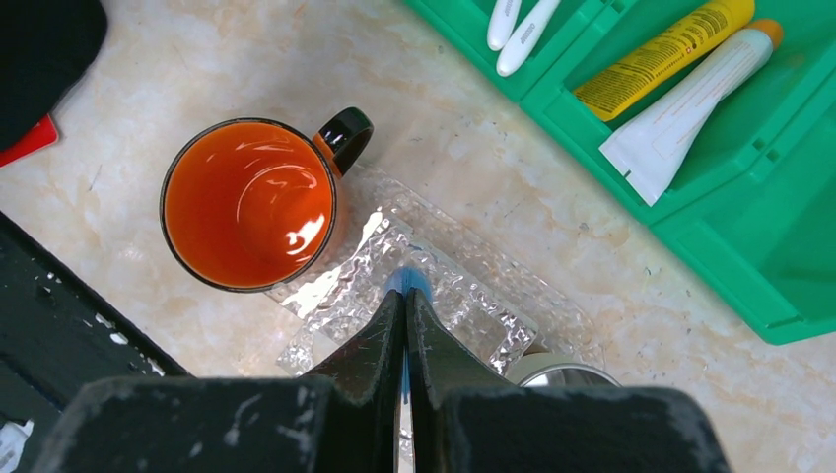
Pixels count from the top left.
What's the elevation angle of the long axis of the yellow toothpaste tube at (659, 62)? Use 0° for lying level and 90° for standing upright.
2 degrees

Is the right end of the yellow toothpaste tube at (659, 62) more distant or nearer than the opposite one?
More distant

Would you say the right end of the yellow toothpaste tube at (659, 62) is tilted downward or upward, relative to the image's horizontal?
Upward

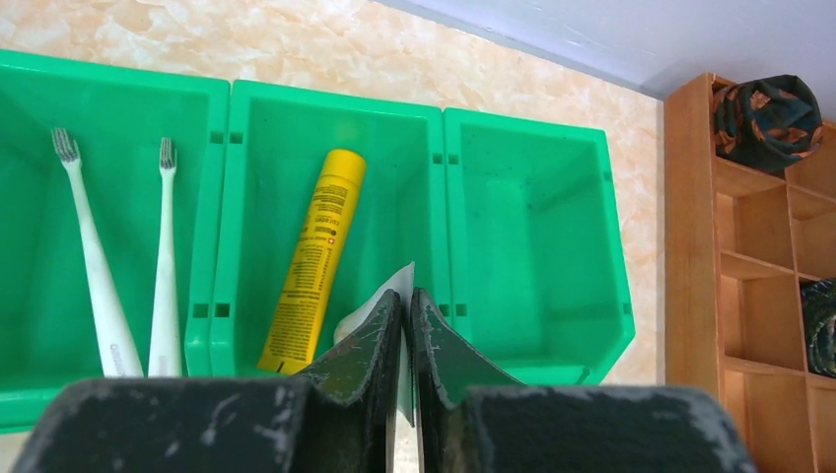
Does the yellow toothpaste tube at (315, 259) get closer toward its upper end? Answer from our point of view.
Nope

